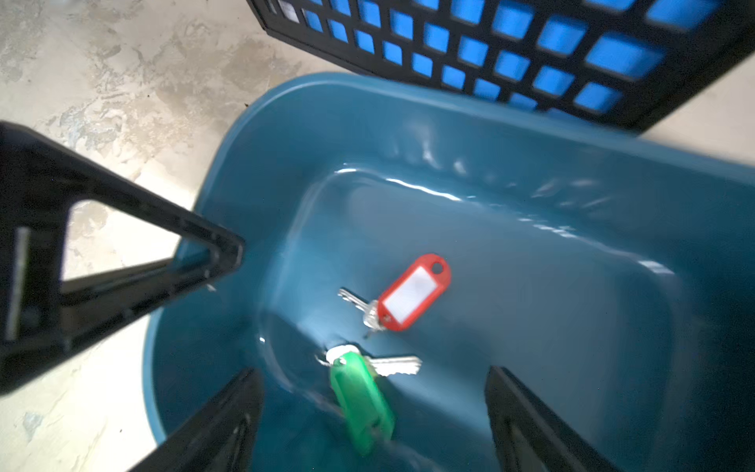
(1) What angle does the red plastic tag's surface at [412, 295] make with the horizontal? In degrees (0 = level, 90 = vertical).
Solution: 4°
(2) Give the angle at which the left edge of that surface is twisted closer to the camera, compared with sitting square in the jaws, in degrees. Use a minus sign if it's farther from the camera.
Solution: -6
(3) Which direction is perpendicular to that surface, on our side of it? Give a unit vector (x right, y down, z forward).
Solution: [-0.10, -0.14, -0.99]
